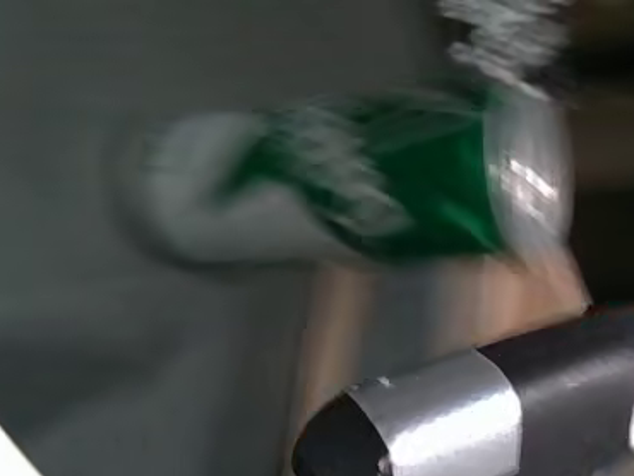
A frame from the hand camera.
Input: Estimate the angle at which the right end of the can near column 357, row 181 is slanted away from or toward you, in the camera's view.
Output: 36 degrees toward me
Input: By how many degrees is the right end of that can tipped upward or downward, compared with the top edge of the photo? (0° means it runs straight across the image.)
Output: 3 degrees upward
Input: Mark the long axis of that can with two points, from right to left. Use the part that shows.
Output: column 571, row 171 and column 125, row 194
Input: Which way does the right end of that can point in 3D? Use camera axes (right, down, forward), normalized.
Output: x=0.81, y=-0.03, z=-0.59
